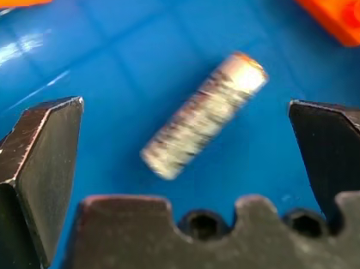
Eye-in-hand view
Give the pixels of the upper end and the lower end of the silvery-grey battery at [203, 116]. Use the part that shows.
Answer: [256, 61] and [152, 170]
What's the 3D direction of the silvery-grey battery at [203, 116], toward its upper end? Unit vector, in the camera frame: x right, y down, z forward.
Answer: x=0.69, y=-0.72, z=-0.04
